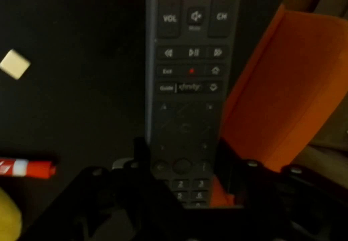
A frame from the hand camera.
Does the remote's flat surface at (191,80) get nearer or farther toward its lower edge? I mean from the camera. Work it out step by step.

Normal (right, down, forward): x=0.18, y=0.35, z=-0.92
Result: Farther

